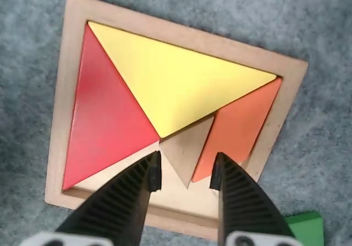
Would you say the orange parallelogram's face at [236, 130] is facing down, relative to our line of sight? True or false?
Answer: True.
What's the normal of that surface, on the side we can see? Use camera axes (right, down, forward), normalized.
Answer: x=0.00, y=0.36, z=-0.93
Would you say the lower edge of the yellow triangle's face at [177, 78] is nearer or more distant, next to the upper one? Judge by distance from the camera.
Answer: More distant.
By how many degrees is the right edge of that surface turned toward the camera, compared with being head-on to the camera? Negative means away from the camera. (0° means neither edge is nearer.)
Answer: 0
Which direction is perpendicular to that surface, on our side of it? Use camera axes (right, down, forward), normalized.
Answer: x=0.00, y=0.35, z=-0.94
